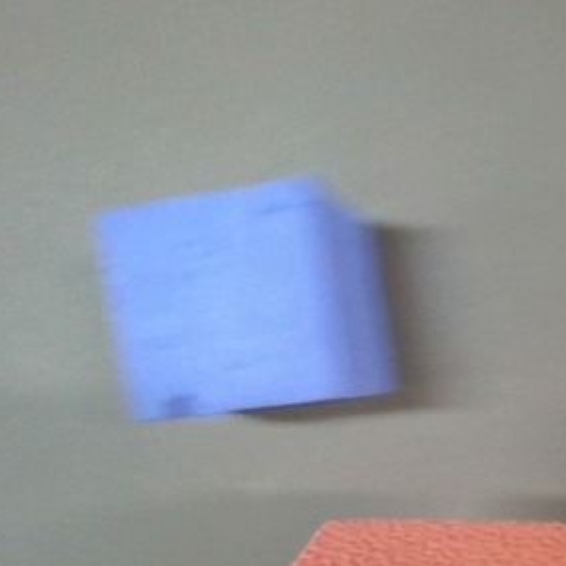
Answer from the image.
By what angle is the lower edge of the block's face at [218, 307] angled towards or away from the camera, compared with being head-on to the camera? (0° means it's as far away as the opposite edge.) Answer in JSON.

{"direction": "towards", "degrees": 3}

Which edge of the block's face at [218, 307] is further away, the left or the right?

left

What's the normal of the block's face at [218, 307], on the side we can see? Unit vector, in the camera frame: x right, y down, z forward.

[-0.31, -0.08, -0.95]

